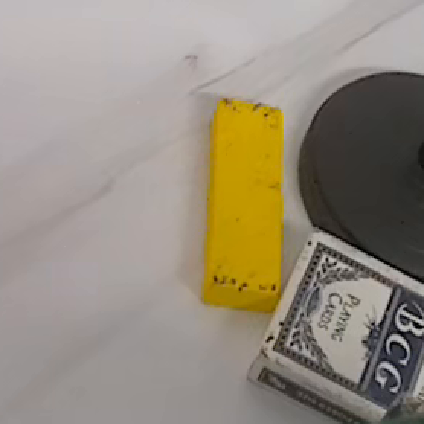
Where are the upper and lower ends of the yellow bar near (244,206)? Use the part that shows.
(248,100) and (240,311)

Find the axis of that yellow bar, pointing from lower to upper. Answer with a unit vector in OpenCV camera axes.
x=0.05, y=-0.83, z=0.56

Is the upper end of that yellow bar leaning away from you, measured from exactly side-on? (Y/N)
Y

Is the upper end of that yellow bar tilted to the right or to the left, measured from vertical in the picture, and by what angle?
to the right by 2 deg

